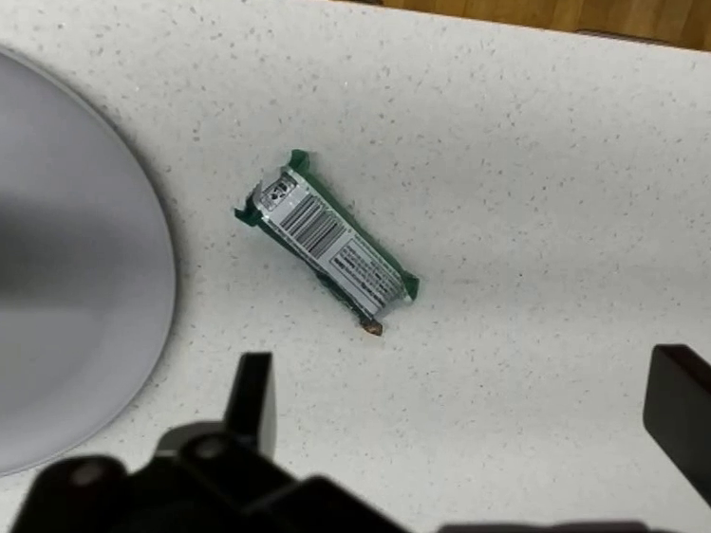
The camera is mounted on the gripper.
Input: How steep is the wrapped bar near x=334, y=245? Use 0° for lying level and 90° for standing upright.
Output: 0 degrees
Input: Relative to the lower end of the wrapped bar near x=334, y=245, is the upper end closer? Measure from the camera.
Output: Yep
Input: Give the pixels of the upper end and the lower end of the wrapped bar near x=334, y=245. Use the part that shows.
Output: x=266, y=175 and x=401, y=314
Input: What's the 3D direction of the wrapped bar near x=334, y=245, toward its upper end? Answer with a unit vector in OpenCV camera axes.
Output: (-0.61, -0.63, -0.48)
